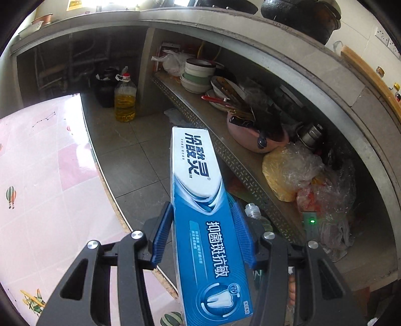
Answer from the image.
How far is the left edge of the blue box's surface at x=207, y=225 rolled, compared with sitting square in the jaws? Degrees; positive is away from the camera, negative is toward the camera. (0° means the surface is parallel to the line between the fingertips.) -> -5
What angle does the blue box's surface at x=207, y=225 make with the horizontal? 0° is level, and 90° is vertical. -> 10 deg.
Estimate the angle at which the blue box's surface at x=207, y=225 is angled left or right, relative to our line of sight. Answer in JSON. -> {"direction": "right", "degrees": 9}
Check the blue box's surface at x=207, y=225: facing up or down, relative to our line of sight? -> Up.
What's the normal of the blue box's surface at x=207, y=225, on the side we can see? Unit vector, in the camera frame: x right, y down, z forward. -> [0.11, -0.63, -0.77]
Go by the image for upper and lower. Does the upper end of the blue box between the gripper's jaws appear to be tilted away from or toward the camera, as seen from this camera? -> Away.
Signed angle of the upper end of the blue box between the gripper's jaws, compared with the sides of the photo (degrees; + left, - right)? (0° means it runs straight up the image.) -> 9
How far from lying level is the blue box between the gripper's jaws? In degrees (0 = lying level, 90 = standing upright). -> 1 deg.
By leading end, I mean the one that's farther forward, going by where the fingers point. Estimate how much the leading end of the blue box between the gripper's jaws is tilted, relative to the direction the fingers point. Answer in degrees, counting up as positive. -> 38
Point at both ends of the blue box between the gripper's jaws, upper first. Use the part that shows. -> x=189, y=125 and x=220, y=324
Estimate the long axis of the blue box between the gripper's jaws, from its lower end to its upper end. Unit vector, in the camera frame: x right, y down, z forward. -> [-0.14, -0.77, 0.62]
